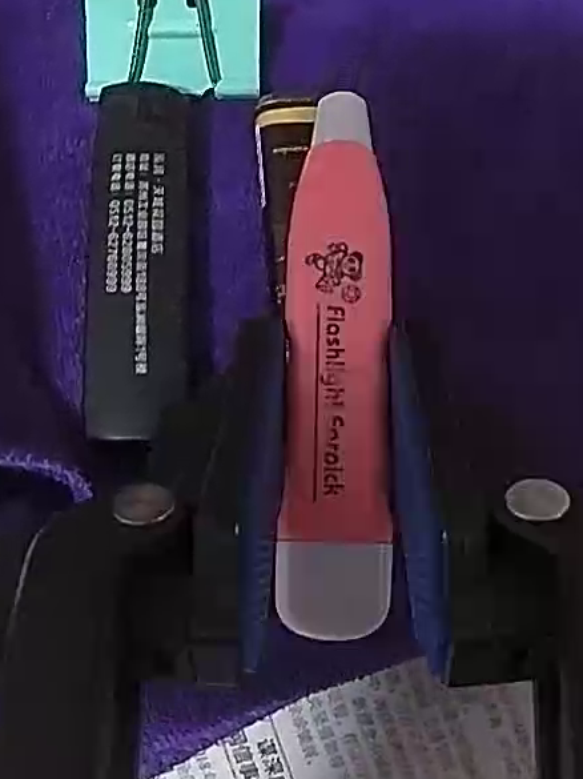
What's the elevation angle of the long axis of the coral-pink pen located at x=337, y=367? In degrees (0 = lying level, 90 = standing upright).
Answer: 4°
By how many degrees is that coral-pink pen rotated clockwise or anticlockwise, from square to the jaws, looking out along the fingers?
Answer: 2° clockwise
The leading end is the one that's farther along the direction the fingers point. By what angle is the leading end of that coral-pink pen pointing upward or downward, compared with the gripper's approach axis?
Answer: 47° up
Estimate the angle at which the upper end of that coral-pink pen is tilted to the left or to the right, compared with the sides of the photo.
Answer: 1° right
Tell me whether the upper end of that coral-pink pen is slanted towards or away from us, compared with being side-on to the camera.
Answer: away
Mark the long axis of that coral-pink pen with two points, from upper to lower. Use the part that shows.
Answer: x=343, y=92 and x=330, y=640
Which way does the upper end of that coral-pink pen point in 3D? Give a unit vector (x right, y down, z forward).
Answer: x=0.04, y=-0.98, z=0.17
